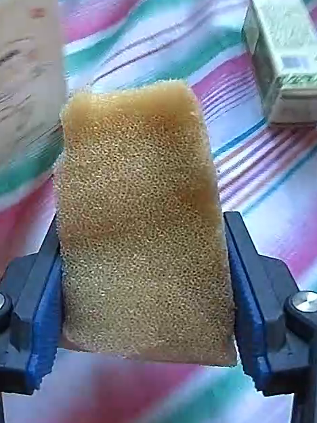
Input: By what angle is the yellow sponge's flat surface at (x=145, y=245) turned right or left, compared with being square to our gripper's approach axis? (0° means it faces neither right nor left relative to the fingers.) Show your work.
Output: Normal (right, down, forward): [-0.09, -0.08, -0.99]
Fingers: [-0.04, -0.49, 0.87]
Result: Left by 9 degrees
